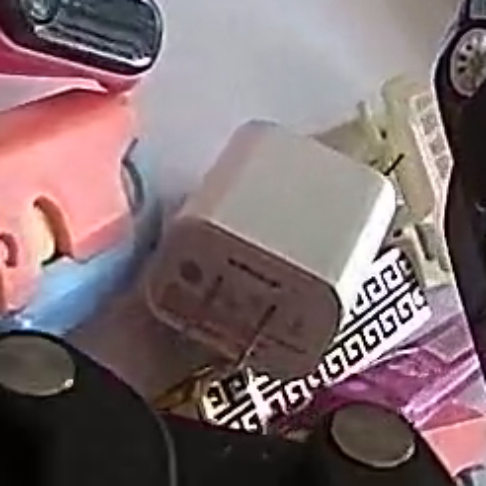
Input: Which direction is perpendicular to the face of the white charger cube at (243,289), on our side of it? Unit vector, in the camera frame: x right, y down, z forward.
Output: [-0.29, 0.48, -0.83]
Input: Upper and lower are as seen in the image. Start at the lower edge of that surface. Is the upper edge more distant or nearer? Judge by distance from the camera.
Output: nearer
